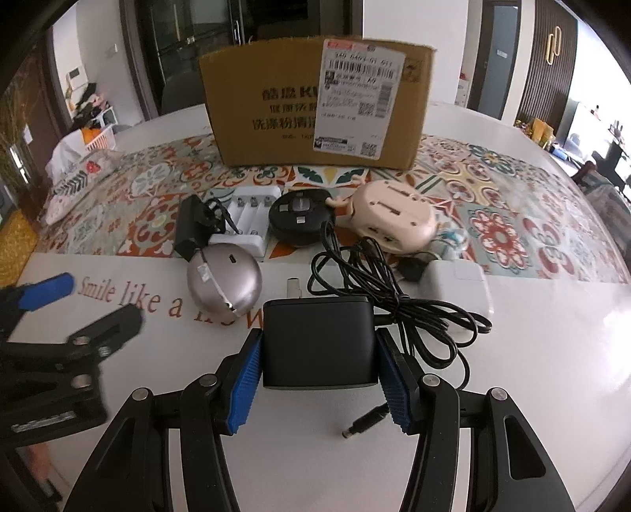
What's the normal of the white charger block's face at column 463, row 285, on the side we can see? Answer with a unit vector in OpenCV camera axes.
x=-0.04, y=-0.62, z=-0.79

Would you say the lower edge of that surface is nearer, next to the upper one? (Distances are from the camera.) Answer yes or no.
Yes.

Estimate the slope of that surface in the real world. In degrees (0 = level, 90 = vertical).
0 degrees.

